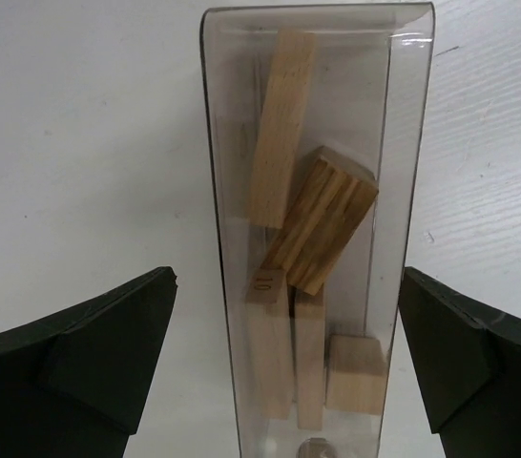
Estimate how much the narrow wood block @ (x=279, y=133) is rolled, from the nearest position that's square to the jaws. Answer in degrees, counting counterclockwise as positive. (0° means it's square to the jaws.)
-14
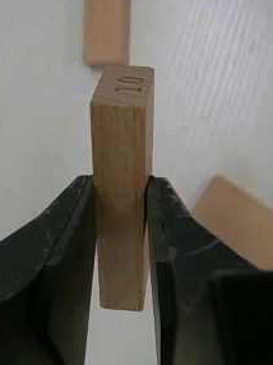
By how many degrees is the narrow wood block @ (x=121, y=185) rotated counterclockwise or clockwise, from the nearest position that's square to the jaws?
CW by 1°
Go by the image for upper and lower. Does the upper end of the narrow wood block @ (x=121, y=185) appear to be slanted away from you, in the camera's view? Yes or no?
No
